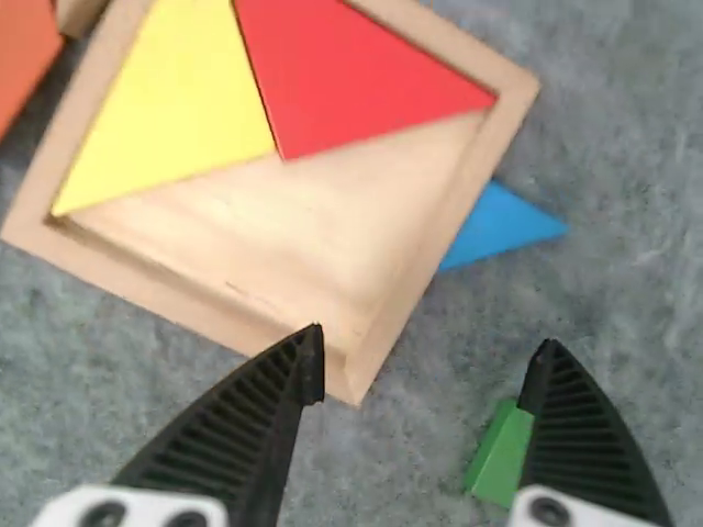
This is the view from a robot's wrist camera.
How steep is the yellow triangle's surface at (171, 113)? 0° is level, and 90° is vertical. 2°
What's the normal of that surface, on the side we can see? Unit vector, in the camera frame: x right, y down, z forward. x=0.09, y=0.11, z=-0.99
